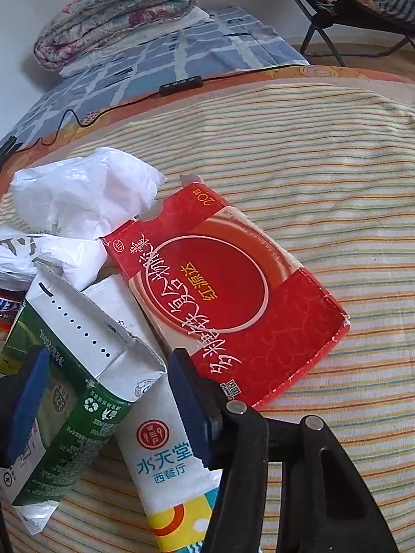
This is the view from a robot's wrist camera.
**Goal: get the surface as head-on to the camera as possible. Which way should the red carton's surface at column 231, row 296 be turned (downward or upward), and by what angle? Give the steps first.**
Normal (right, down, forward): x=-0.21, y=-0.46, z=-0.86
Result: Turn it down by 24°.

